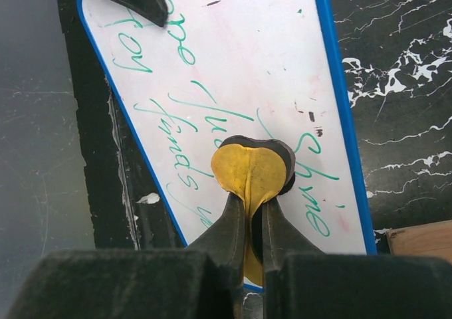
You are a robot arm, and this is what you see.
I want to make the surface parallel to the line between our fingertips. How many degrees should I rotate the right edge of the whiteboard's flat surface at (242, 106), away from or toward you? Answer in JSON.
{"turn": "away", "degrees": 31}
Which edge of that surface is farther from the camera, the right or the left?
left
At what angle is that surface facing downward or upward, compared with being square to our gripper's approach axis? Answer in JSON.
{"direction": "up", "degrees": 18}
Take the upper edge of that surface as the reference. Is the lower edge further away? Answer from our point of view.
yes
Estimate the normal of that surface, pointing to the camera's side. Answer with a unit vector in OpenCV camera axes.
[-0.59, 0.44, -0.67]
